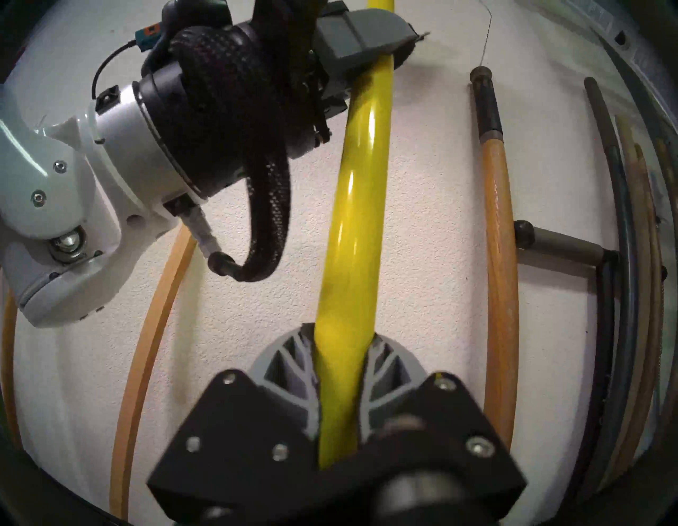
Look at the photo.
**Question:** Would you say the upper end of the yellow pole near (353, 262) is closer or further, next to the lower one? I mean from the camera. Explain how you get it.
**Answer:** Ends: upper (373, 54); lower (330, 469)
Axis, lower to upper (right, down, forward): x=0.11, y=-0.98, z=0.15
Result: Further

